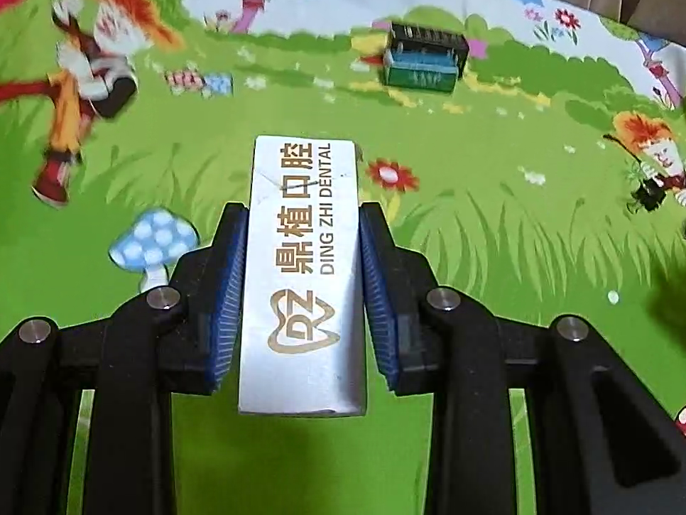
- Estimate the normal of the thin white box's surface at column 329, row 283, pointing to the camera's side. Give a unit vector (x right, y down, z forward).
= x=0.10, y=-0.34, z=-0.94
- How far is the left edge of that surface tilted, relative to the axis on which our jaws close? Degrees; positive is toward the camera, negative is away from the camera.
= 0
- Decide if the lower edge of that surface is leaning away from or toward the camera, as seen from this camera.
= toward
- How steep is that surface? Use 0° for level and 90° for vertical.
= 15 degrees
